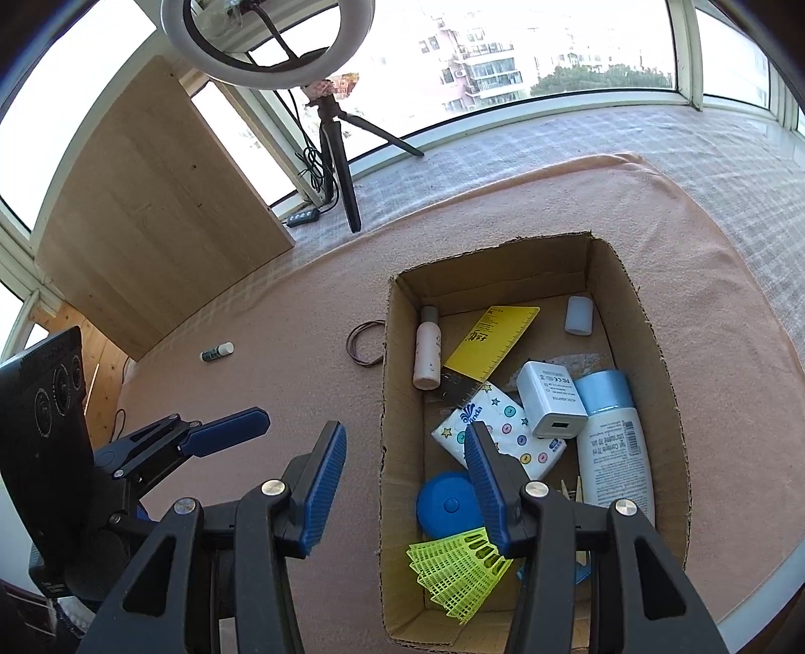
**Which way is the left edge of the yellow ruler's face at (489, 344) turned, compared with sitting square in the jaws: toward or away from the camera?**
away

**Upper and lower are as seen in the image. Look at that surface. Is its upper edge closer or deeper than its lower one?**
deeper

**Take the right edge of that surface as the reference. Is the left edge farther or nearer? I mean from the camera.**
farther

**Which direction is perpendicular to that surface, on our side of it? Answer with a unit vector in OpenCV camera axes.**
x=-0.59, y=-0.68, z=-0.44

